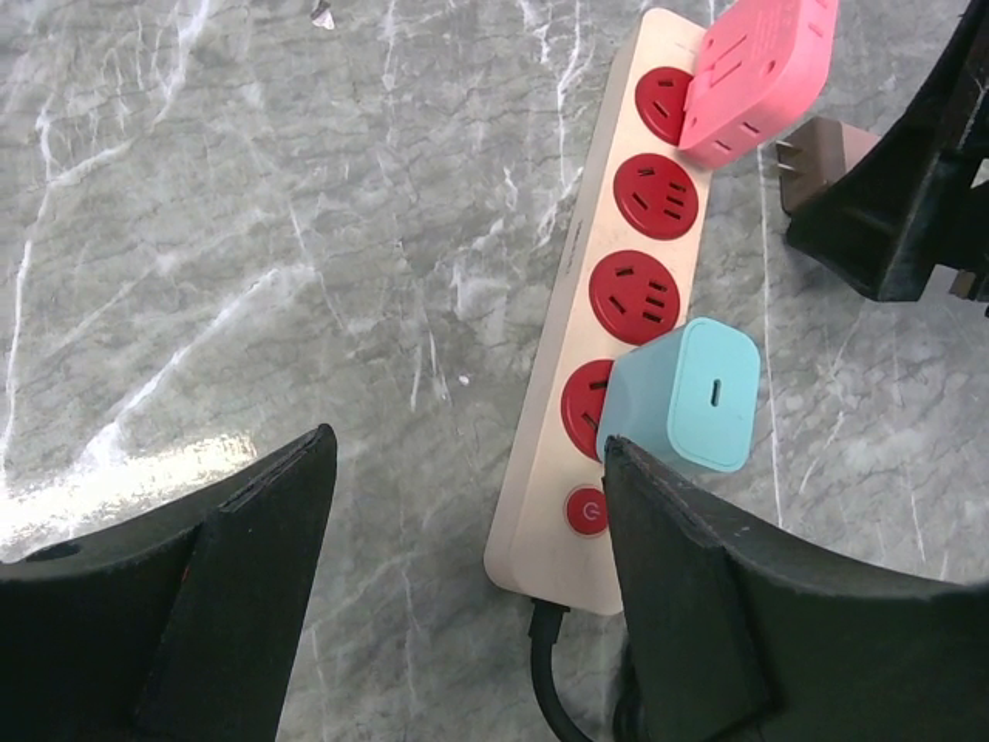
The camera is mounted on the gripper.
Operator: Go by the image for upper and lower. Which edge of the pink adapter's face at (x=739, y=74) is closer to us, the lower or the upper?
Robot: The lower edge.
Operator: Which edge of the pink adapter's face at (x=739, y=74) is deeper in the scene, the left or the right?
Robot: The left edge.
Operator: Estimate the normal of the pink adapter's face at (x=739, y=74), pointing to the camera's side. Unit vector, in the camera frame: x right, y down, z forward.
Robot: [-0.88, -0.33, -0.35]
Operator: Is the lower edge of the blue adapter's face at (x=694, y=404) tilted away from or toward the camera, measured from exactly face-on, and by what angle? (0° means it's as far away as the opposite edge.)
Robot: Toward the camera by 11 degrees.
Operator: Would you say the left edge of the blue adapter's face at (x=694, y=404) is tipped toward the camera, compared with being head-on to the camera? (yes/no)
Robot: Yes.
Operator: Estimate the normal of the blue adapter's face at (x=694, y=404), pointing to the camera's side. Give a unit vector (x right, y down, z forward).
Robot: [0.25, -0.22, -0.94]
